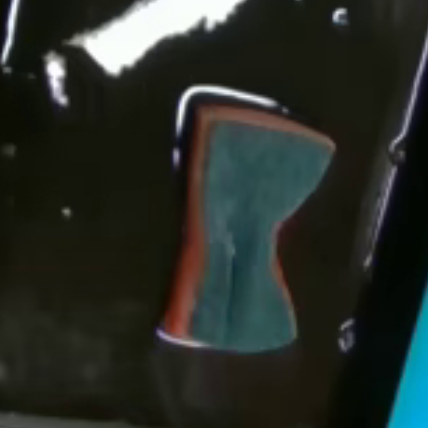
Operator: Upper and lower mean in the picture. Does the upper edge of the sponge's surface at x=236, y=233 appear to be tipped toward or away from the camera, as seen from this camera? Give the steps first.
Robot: Normal (right, down, forward): (0.22, 0.22, -0.95)
Result: toward
